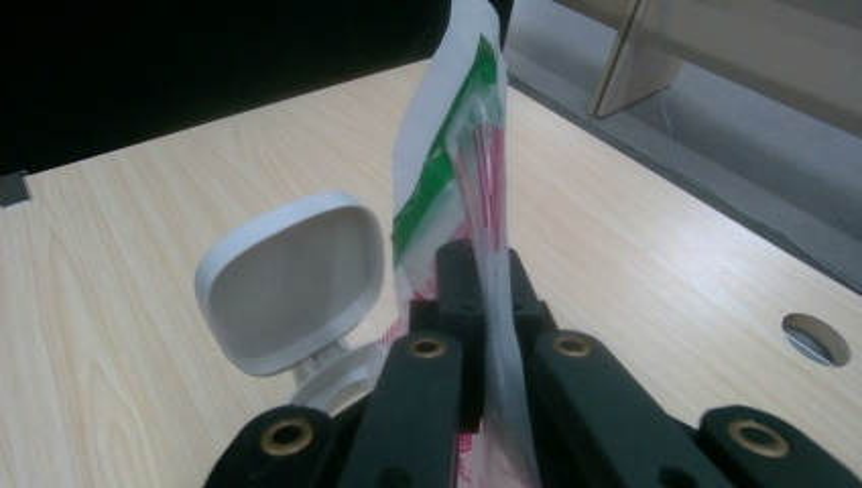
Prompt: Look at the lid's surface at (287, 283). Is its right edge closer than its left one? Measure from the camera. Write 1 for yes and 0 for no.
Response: 0

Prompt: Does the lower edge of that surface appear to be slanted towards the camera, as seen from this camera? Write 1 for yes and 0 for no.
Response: 0

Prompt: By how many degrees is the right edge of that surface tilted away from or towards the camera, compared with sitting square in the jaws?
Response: Away from the camera by 43 degrees

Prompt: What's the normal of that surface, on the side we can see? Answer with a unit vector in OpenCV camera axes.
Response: x=0.68, y=0.56, z=-0.48

